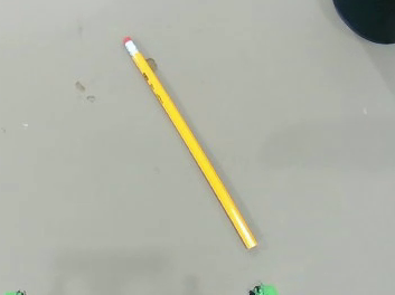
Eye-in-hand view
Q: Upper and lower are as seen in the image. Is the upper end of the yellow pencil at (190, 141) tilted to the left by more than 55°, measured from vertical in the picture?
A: no
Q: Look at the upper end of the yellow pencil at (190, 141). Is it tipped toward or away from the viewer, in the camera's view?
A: away
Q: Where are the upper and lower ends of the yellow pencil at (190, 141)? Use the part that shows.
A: (125, 38) and (252, 248)
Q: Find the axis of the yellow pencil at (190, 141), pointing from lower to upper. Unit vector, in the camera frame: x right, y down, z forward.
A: (-0.51, -0.84, 0.17)
